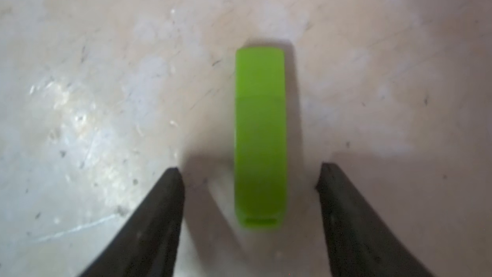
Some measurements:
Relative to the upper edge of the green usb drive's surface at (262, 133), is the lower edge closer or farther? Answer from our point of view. farther
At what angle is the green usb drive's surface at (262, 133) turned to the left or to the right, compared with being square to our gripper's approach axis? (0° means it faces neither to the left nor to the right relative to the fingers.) 1 degree to the left
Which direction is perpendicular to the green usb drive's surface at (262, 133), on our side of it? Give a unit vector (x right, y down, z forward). x=-0.03, y=0.21, z=-0.98
